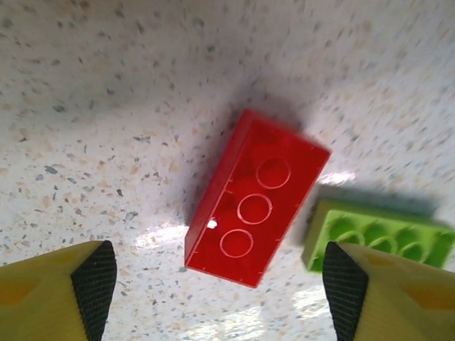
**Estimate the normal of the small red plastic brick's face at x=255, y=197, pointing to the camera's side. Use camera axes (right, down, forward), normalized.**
[0.13, 0.35, -0.93]

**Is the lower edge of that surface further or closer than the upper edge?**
Further.

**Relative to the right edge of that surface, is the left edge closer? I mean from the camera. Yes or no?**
Yes.

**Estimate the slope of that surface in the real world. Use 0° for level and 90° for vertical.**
2°.

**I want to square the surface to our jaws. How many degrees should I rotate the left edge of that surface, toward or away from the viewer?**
Turn it 7° away from the viewer.

